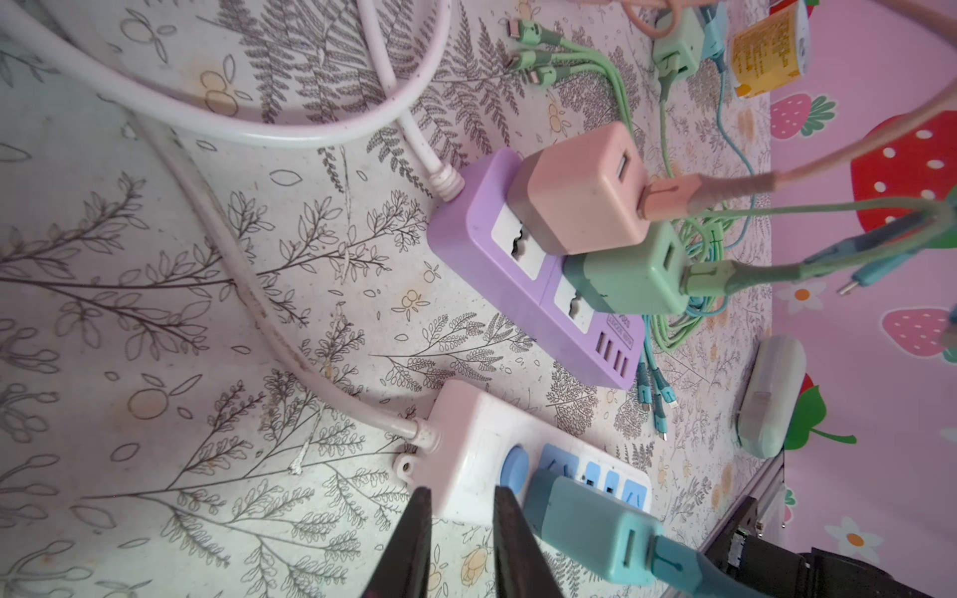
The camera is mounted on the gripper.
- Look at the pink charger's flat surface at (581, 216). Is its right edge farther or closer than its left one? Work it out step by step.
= Normal (right, down, forward): x=-0.40, y=0.84, z=-0.36
Result: closer
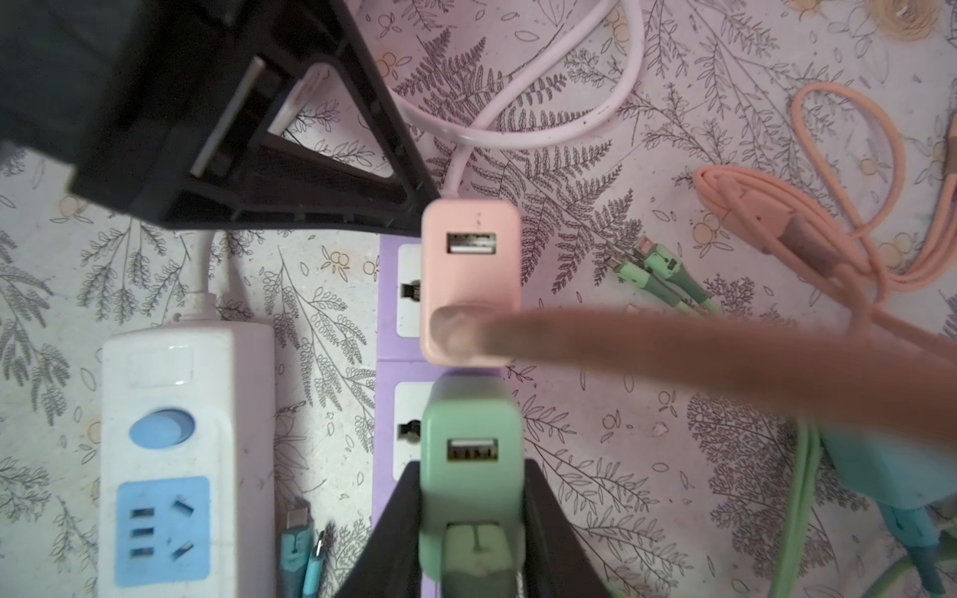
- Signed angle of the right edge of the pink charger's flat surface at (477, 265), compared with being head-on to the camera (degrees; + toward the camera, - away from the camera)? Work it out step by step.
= Normal (right, down, forward): x=0.06, y=-0.10, z=-0.99
Result: -3
